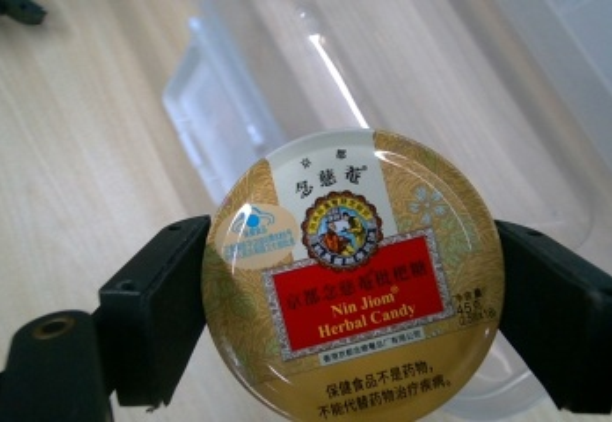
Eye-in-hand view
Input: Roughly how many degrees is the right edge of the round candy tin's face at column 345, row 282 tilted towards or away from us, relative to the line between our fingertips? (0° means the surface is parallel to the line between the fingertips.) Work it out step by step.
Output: Normal (right, down, forward): (0.01, -0.04, -1.00)
Line between the fingertips: (1.00, 0.01, 0.00)
Result: 0°
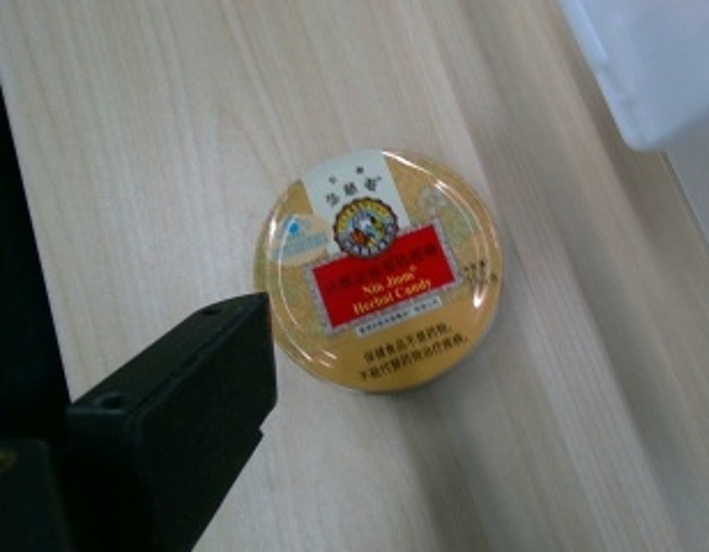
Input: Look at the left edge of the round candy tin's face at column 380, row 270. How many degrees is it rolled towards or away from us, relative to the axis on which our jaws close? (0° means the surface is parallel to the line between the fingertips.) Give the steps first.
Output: Normal (right, down, forward): (-0.15, -0.20, -0.97)
Line between the fingertips: (0.98, 0.01, -0.19)
Result: 2° towards us
